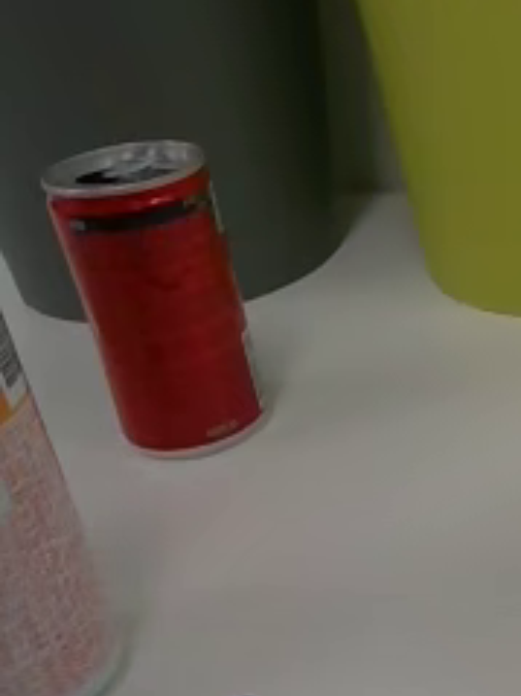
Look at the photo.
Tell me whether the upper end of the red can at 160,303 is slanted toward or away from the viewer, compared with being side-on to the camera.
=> toward the viewer
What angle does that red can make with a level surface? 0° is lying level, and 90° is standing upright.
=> 89°
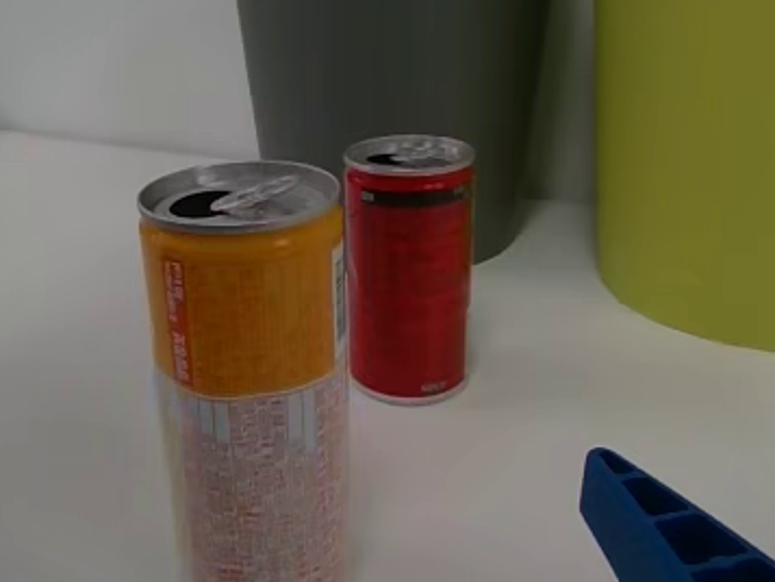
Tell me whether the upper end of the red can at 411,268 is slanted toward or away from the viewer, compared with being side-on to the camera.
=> toward the viewer
